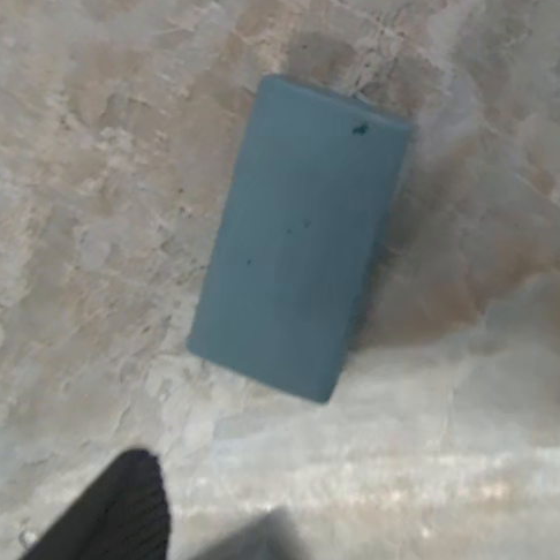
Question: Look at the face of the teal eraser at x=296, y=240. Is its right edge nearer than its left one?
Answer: yes

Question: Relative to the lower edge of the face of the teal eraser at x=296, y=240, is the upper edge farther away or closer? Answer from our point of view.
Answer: closer

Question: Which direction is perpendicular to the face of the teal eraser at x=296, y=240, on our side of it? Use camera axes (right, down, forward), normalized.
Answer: (-0.30, 0.29, -0.91)

